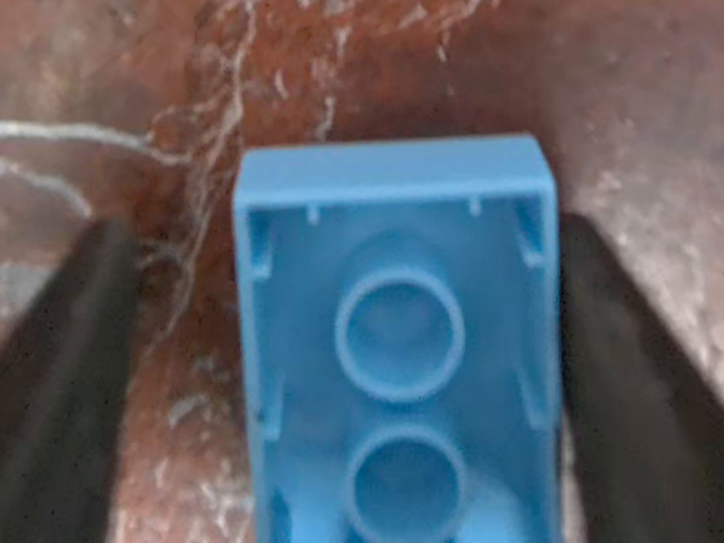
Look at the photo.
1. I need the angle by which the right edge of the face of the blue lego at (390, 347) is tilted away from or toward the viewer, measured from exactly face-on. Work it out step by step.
Normal (right, down, forward): (0.02, 0.53, -0.85)
Result: away from the viewer by 3 deg
